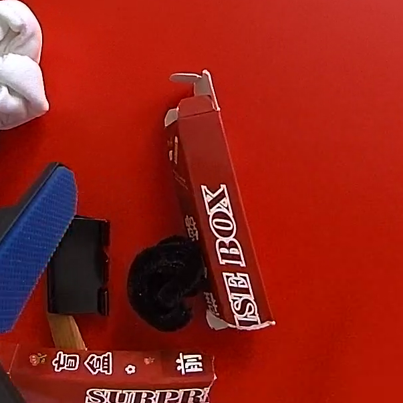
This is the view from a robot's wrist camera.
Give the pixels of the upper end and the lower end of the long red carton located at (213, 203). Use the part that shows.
(182, 72) and (248, 331)

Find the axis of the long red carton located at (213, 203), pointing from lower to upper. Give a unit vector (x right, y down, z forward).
[-0.23, -0.97, 0.01]

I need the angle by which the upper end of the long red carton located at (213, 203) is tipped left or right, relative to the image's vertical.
14 degrees left

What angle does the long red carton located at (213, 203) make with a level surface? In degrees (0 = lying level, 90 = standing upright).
1 degree

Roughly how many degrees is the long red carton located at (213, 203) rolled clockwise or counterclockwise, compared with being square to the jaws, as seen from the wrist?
17 degrees counterclockwise

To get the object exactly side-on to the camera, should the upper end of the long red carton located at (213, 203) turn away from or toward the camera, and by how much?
0 degrees

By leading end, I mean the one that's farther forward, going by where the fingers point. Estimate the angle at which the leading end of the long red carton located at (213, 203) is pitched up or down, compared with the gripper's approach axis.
55 degrees up

